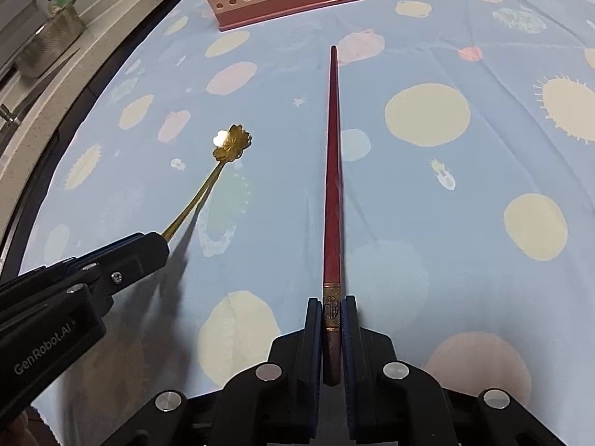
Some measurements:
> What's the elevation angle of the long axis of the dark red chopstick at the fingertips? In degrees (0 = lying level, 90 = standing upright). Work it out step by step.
Ends: upper (334, 46); lower (332, 385)
Axis, lower to upper (right, down, forward): x=0.06, y=-0.84, z=0.55
Up: x=-0.33, y=-0.47, z=-0.82
Result: 4 degrees
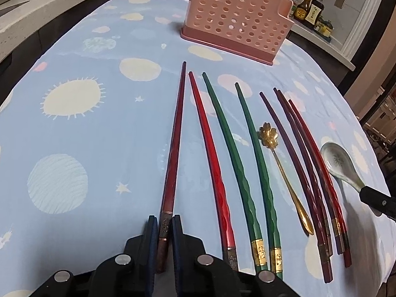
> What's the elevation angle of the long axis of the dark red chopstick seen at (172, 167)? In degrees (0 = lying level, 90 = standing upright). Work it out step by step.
Ends: lower (158, 273); upper (184, 62)
Axis, upper to lower (right, down, forward): x=-0.03, y=0.78, z=-0.62
Up: x=0.29, y=-0.58, z=-0.76
Result: 1 degree
